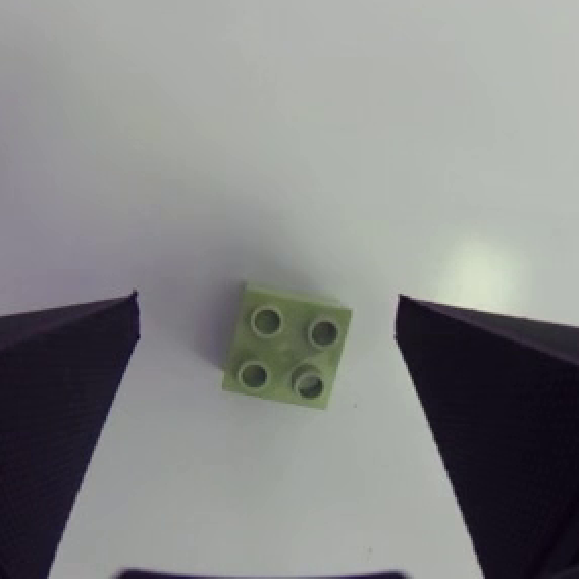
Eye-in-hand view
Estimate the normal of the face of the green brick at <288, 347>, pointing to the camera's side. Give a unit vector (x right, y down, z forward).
(-0.01, 0.17, -0.99)

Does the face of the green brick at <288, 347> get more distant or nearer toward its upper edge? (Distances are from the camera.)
Nearer

